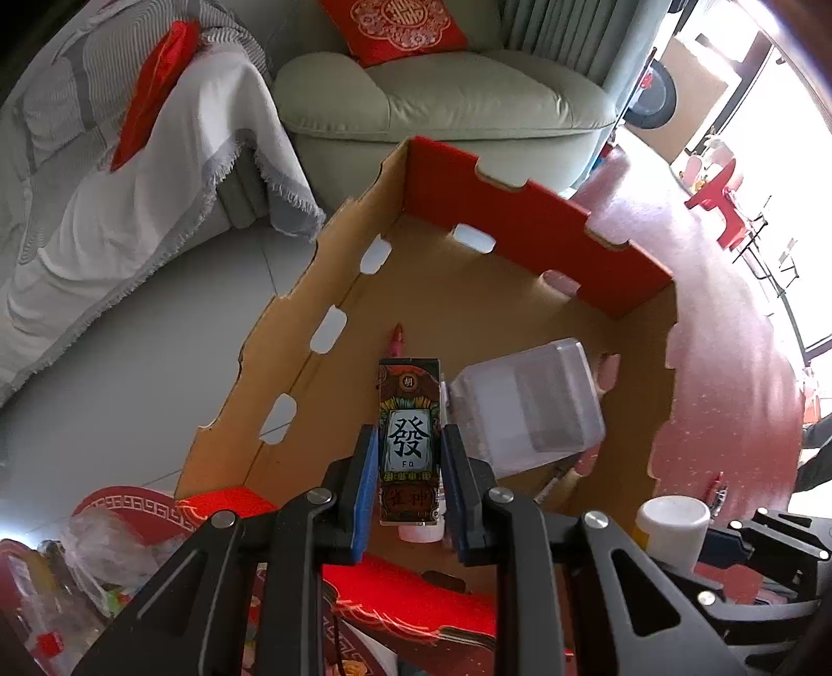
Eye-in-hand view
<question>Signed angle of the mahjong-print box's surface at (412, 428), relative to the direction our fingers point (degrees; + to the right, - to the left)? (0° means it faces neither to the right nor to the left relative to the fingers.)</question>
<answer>0</answer>
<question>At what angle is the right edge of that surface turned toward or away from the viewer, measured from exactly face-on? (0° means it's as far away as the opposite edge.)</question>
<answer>1° away</answer>
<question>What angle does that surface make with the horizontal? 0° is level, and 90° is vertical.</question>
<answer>5°</answer>
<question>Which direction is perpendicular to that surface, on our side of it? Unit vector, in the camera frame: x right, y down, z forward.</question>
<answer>(0.03, -0.33, -0.94)</answer>
